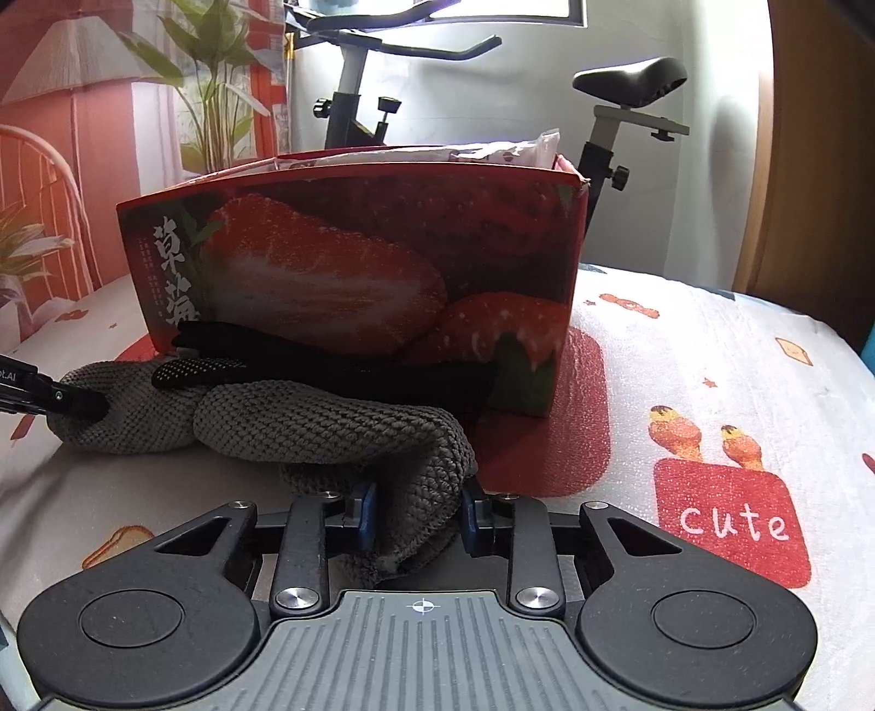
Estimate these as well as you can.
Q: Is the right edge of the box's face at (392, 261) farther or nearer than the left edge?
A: Nearer.
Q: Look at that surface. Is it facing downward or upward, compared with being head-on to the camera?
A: Downward.
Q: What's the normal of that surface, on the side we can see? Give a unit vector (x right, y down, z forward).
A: x=-0.24, y=0.50, z=-0.83
